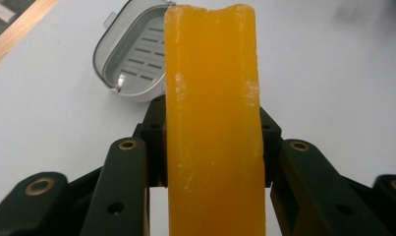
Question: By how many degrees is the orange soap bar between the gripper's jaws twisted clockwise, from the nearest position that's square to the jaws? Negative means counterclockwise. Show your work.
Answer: Ends: upper x=209, y=2; lower x=216, y=235
Axis, lower to upper (right, down, forward): (-0.02, -1.00, 0.10)
Fingers: (-0.05, -0.30, 0.95)
Result: -1

